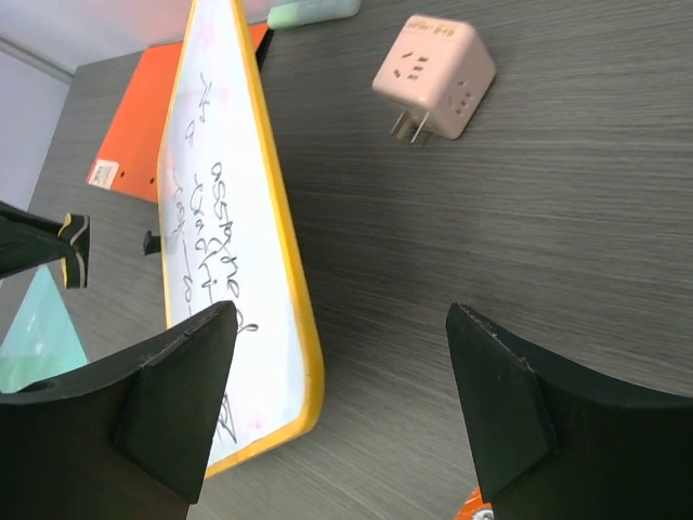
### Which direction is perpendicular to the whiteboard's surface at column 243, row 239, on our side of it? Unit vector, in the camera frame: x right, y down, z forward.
[-0.85, -0.02, -0.53]

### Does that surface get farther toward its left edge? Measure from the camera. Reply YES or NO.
YES

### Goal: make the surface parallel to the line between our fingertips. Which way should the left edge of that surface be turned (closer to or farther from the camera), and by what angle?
Turn it 58° closer to the camera

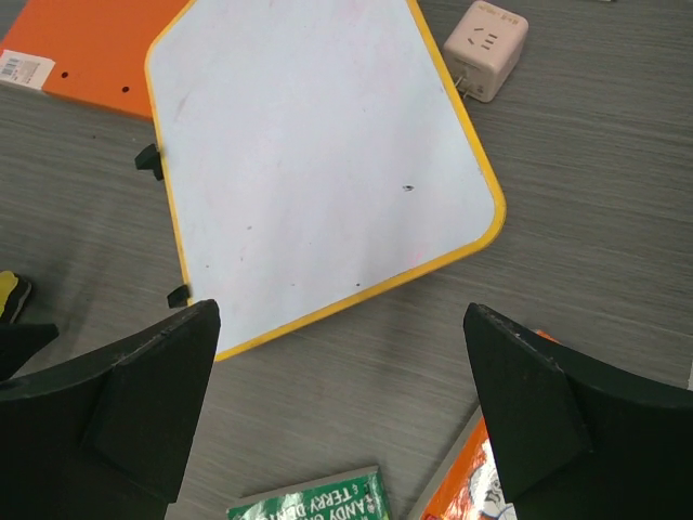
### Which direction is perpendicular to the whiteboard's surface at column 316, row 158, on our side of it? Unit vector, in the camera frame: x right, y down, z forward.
[-0.56, -0.06, -0.83]

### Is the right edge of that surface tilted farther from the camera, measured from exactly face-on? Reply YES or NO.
NO

